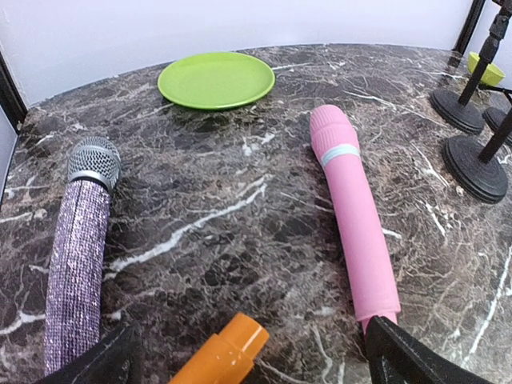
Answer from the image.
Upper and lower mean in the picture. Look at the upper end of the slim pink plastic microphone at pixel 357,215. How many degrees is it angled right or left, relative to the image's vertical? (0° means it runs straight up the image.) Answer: 15° left
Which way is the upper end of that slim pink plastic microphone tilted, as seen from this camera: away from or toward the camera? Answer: away
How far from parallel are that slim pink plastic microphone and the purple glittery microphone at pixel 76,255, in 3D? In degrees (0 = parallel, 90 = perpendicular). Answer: 5°
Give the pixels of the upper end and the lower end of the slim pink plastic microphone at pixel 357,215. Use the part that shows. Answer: 322,106 and 380,328
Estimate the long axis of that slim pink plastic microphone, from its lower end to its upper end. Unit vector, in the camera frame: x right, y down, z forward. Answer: (-0.07, -0.84, 0.54)
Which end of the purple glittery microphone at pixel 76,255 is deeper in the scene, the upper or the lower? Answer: upper
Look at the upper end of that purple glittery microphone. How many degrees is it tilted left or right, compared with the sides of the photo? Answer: 6° right
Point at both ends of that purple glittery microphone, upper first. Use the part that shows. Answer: 98,136 and 74,377
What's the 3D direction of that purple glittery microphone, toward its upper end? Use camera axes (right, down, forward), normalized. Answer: (-0.14, -0.86, 0.50)
